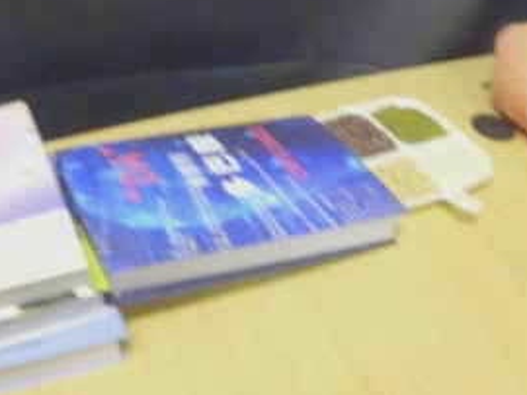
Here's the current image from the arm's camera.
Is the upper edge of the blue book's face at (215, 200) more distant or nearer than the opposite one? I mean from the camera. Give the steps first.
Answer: Normal (right, down, forward): [0.17, -0.80, -0.57]
Result: More distant.
